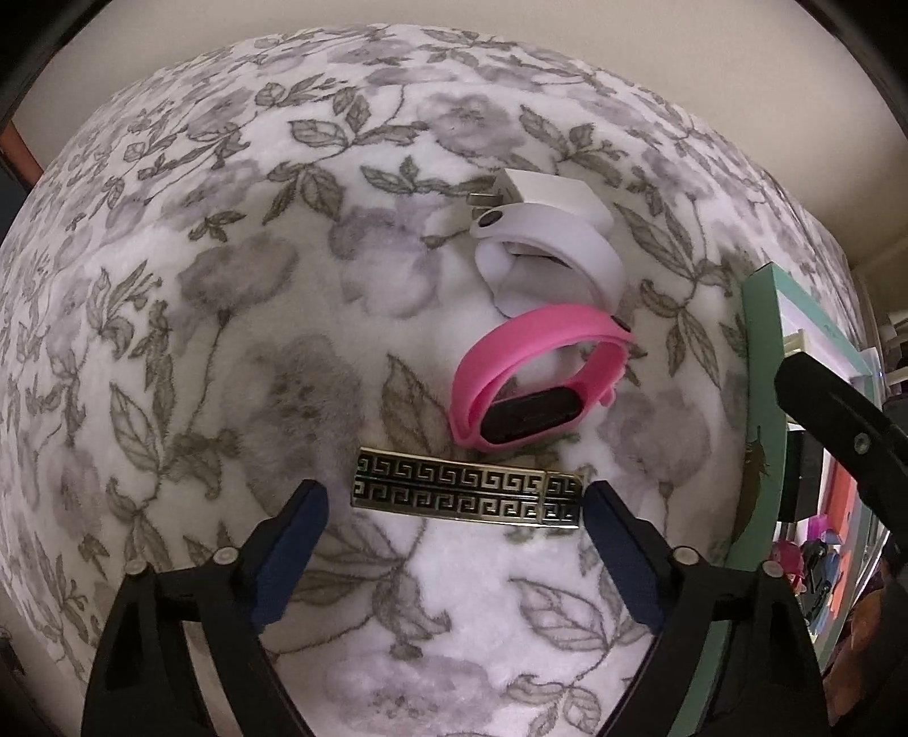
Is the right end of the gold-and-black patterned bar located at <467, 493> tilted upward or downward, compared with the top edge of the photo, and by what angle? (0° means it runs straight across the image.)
7 deg down
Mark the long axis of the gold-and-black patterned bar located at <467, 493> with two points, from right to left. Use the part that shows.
<581, 502> and <354, 476>
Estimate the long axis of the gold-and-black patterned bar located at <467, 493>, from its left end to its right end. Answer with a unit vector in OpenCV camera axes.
[0.99, 0.16, 0.06]
